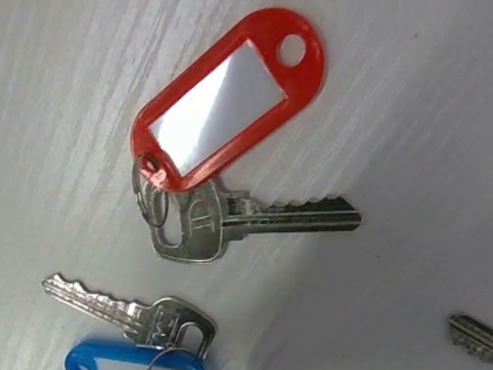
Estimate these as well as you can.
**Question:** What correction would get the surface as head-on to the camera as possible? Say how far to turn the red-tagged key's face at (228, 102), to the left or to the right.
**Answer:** Turn it right by 13 deg

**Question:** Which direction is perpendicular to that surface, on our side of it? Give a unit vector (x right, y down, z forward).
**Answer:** [-0.20, 0.18, -0.96]

